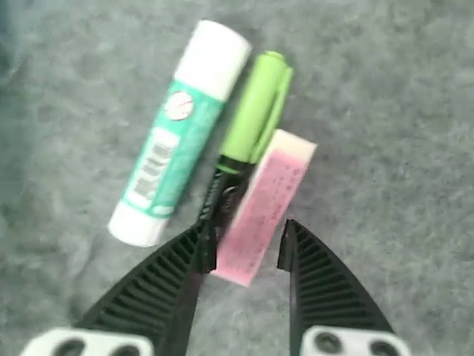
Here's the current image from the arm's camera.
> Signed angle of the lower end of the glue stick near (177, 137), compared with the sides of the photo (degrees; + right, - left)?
-23
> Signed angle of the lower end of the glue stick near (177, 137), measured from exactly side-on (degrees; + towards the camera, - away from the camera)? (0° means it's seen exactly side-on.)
-1
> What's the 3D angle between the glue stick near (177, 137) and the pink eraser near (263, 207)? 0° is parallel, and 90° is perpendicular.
5°.
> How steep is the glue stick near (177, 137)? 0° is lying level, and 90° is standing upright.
3°.
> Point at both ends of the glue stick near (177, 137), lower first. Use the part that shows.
(131, 245) and (224, 25)
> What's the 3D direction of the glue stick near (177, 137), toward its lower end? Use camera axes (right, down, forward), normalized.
x=-0.40, y=0.91, z=0.06
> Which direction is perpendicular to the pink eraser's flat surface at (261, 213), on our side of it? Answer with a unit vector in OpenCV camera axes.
x=-0.04, y=0.13, z=-0.99
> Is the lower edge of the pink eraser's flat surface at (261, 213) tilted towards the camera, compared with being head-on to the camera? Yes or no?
No.
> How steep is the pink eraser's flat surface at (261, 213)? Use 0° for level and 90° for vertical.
1°.
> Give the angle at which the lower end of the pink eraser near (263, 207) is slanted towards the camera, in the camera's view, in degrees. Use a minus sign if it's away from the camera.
-12
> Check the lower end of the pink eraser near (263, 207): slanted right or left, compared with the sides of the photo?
Left.
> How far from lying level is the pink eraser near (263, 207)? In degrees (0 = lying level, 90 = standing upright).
1°.
